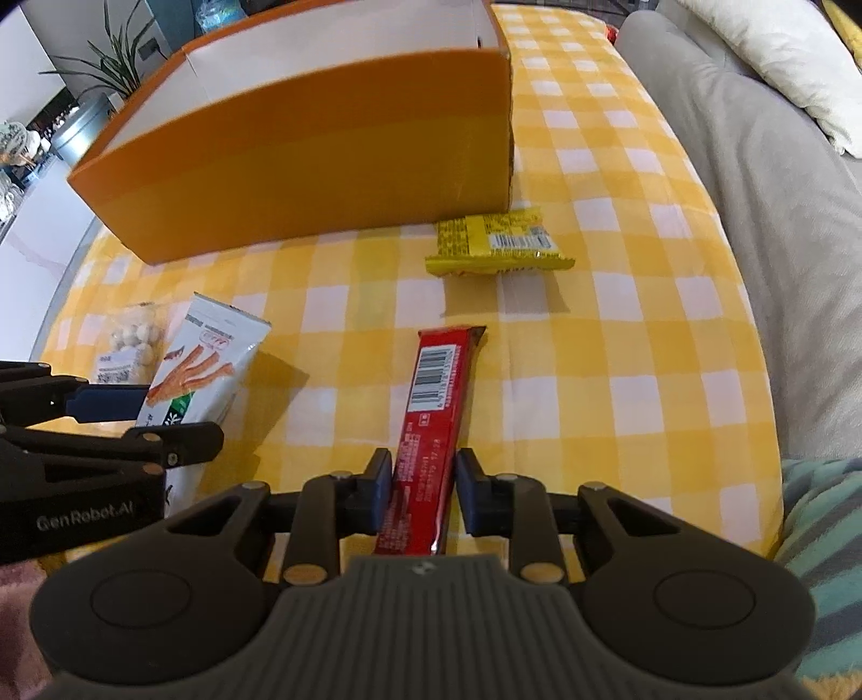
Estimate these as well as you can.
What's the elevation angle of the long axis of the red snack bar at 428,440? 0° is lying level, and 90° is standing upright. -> 8°.
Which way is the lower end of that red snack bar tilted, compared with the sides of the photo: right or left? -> Left.
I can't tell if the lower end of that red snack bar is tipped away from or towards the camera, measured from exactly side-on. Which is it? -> Towards the camera.
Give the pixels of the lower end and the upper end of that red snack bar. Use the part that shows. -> 408,559 and 447,321
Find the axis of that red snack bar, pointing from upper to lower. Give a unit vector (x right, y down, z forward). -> x=-0.15, y=0.83, z=-0.54
